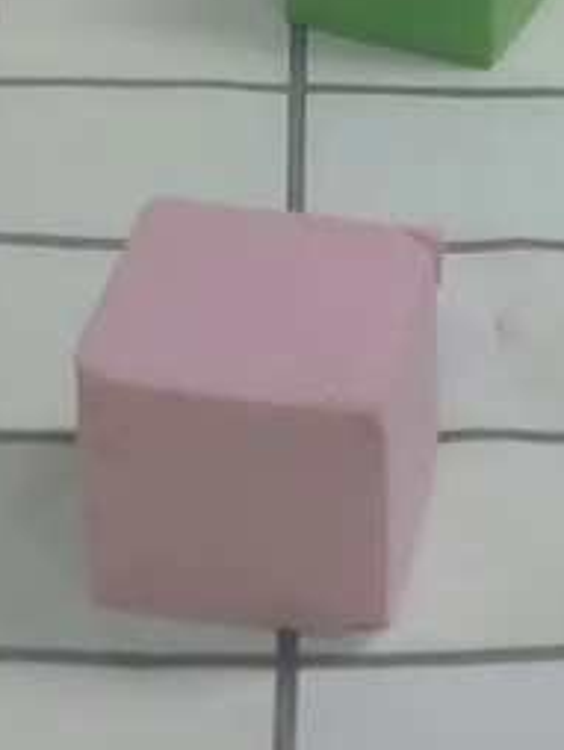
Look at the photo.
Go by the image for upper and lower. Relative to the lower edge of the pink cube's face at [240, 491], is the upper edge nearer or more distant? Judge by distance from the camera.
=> nearer
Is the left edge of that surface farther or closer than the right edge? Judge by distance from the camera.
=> farther
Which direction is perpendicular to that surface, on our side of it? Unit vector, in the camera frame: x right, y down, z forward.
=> (-0.19, 0.58, -0.79)
